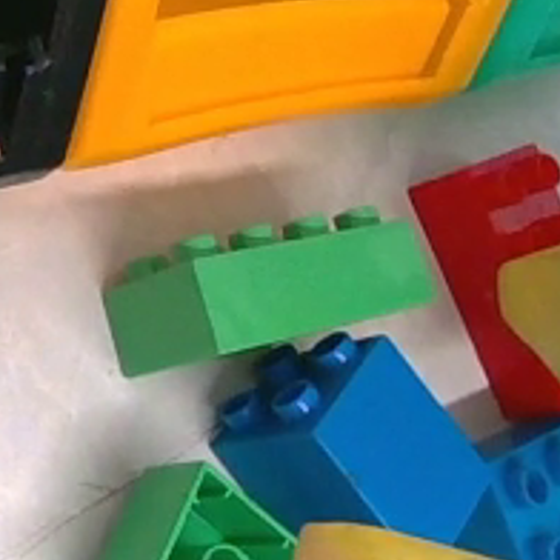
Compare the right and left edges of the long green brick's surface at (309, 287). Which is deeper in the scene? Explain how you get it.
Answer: Normal (right, down, forward): (0.67, -0.22, -0.71)
Result: The right edge.
